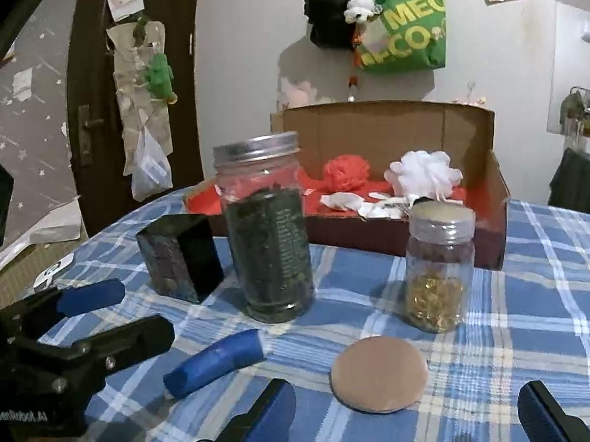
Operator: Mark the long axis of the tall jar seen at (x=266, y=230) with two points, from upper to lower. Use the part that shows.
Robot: (x=253, y=137) and (x=286, y=322)
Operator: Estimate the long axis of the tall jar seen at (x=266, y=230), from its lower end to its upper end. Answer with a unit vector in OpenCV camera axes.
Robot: (-0.14, -0.94, -0.32)
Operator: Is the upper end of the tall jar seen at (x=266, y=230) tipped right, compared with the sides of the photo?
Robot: nope
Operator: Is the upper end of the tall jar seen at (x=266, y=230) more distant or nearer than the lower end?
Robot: nearer
